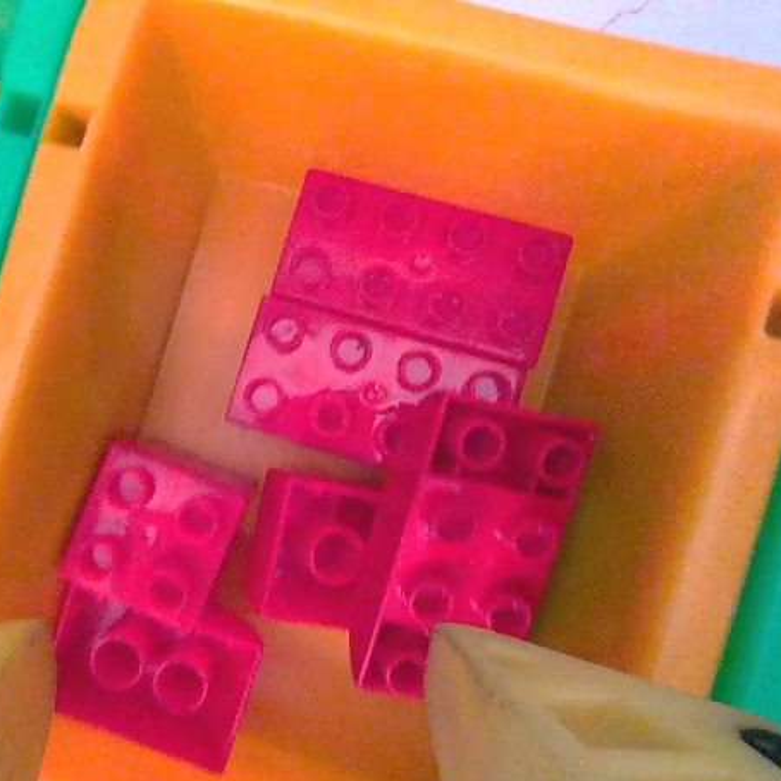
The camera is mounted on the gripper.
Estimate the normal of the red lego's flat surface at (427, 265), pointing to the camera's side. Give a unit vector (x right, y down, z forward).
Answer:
[0.11, -0.05, -0.99]
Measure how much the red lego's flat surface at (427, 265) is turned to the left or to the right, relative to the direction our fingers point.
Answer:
7 degrees left
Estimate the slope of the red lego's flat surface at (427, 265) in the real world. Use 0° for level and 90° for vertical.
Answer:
2 degrees
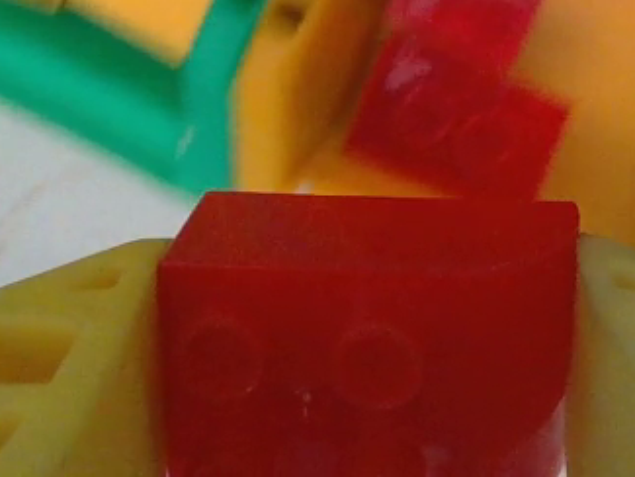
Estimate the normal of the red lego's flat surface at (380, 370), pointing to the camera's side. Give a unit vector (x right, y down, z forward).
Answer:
[-0.06, 0.40, -0.91]
